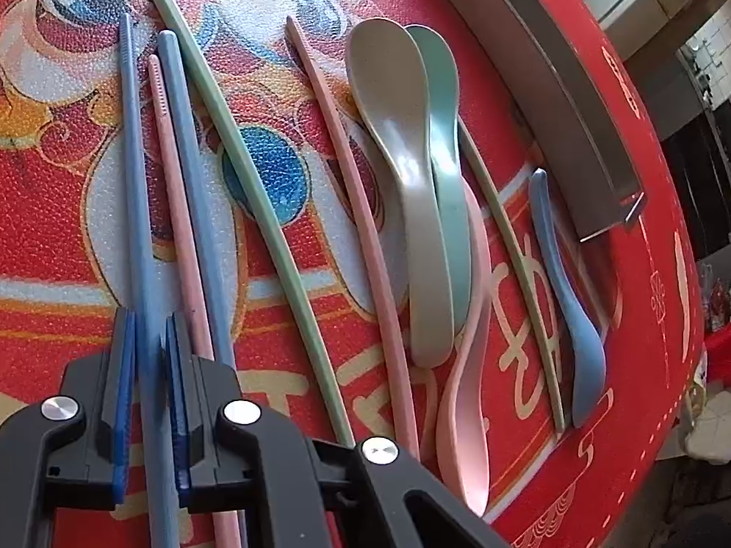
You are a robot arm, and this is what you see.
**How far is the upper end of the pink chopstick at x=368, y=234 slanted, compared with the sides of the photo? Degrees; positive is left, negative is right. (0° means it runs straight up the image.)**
15

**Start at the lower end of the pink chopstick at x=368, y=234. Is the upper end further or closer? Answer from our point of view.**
Further.

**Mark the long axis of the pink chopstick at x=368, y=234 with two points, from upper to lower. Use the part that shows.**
x=290, y=16 and x=409, y=460

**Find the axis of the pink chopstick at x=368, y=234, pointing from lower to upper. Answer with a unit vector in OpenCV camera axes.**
(-0.25, -0.96, 0.10)

